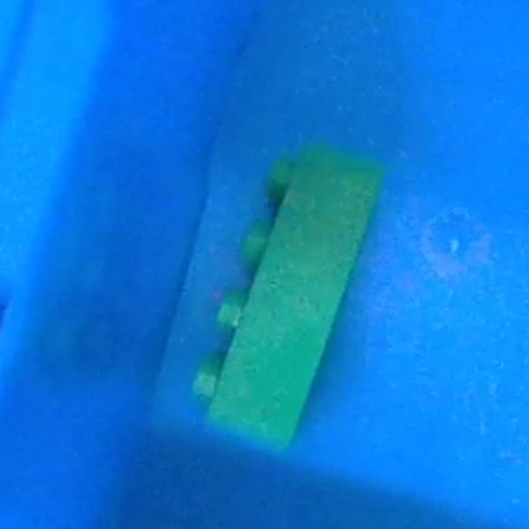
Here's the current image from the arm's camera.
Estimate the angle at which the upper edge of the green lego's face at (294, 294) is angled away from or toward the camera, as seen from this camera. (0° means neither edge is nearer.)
4 degrees away

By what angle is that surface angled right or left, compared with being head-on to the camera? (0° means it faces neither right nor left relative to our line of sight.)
3 degrees right

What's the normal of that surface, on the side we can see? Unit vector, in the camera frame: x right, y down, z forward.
x=0.01, y=-0.10, z=-1.00

